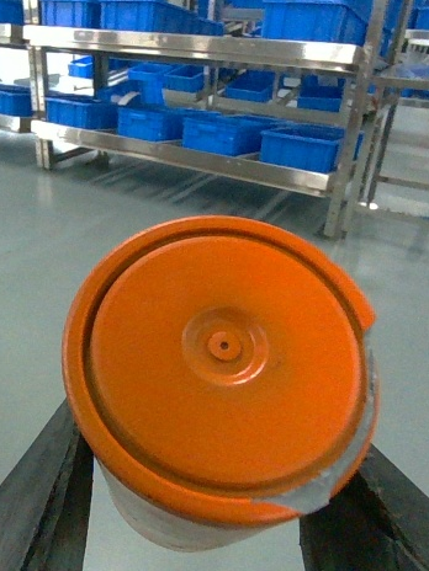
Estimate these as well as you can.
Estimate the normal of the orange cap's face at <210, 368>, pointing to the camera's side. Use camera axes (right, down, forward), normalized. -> [0.13, -0.23, -0.97]
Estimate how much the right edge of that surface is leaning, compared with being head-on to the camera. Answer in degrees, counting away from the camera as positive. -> 7
